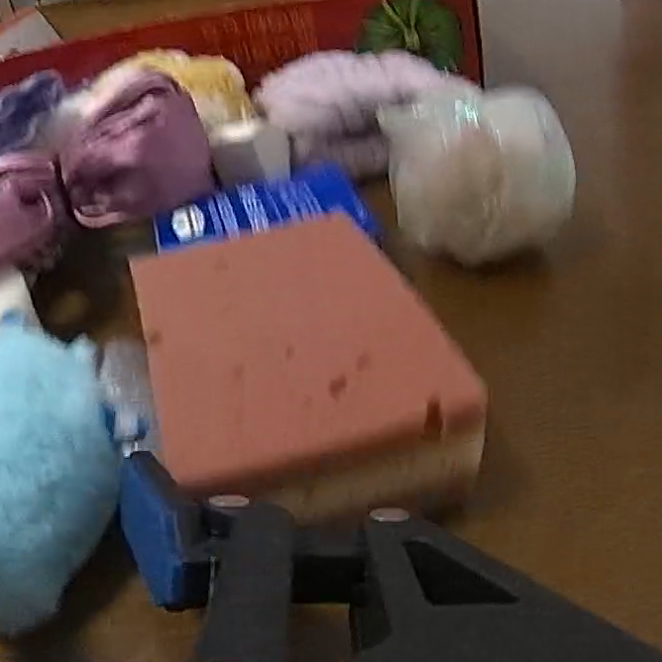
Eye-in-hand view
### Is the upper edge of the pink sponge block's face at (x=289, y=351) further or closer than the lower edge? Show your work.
Normal (right, down, forward): (-0.09, -0.81, -0.58)
Result: Further.

